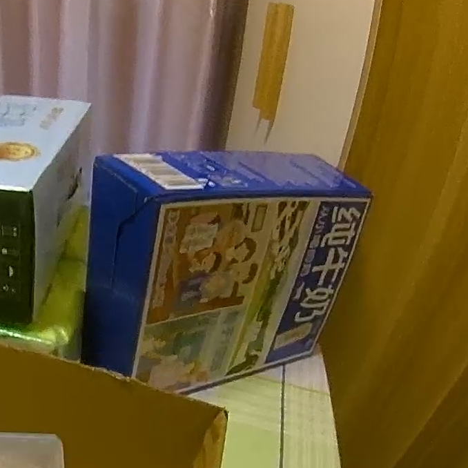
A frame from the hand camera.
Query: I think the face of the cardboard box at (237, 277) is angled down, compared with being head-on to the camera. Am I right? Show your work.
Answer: Normal (right, down, forward): x=0.62, y=0.46, z=-0.63
Result: yes
